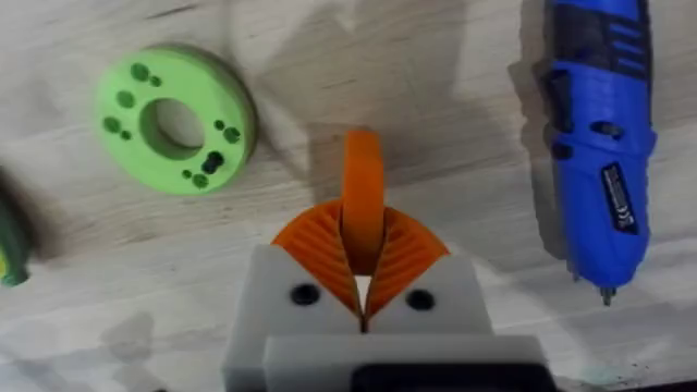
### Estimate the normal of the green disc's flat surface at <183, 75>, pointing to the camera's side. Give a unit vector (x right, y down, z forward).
(-0.02, 0.47, -0.88)

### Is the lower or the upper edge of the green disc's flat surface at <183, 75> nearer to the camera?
upper

